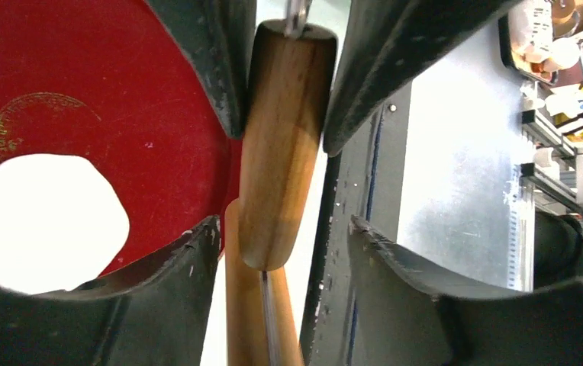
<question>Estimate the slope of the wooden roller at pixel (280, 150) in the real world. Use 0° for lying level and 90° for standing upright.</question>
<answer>36°</answer>
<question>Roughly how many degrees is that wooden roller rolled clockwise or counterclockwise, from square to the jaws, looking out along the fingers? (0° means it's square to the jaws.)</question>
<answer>9° CW</answer>
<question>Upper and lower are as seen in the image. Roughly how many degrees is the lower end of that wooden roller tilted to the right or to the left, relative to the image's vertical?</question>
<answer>9° left</answer>
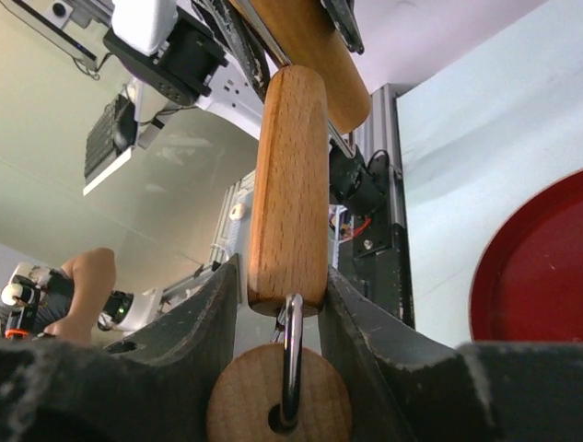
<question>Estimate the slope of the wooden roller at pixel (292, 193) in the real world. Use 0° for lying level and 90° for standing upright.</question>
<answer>11°</answer>
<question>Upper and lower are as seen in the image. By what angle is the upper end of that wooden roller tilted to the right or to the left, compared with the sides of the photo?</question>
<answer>2° right</answer>
